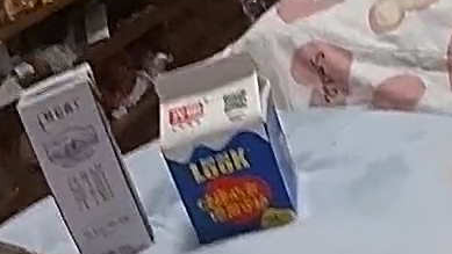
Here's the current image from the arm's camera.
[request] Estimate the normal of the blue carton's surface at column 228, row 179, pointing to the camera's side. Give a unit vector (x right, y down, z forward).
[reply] (-0.05, 0.38, -0.92)
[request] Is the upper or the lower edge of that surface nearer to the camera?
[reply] upper
